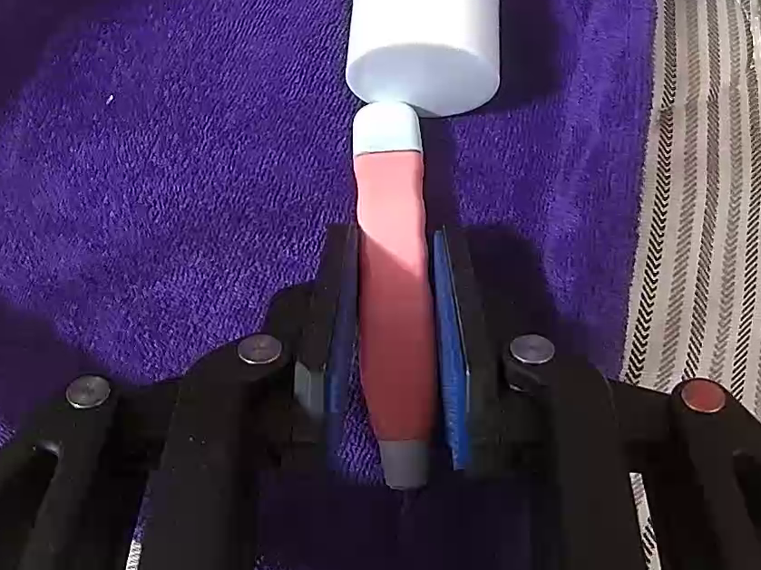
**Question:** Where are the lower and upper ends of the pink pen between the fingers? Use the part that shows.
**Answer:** 404,489 and 385,102

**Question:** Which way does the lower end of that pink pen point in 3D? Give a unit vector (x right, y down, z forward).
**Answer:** x=0.04, y=0.99, z=-0.11

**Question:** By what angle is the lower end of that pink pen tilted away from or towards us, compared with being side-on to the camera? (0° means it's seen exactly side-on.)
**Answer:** 6 deg towards

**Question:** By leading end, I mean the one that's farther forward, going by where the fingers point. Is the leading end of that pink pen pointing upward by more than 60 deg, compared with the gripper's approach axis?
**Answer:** No

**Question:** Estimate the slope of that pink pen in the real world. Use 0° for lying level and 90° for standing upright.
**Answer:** 2 deg

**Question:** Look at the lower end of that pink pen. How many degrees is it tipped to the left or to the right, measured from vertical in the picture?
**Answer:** 3 deg right

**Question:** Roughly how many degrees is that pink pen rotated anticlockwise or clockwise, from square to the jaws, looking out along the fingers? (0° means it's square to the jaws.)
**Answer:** 4 deg anticlockwise

